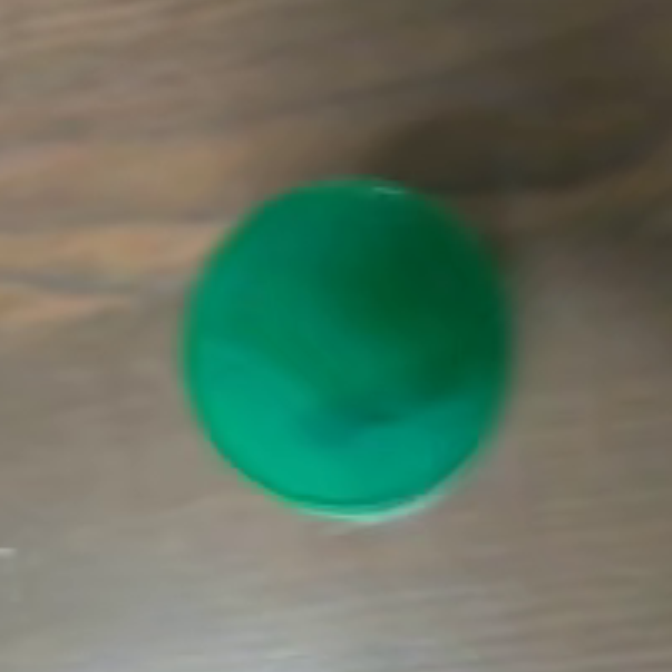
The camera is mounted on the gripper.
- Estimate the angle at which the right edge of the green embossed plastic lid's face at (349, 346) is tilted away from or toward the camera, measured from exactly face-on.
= 3° toward
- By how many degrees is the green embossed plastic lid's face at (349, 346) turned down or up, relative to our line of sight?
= 6° up
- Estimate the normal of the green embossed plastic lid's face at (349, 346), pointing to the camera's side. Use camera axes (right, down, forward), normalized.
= (-0.07, -0.11, -0.99)
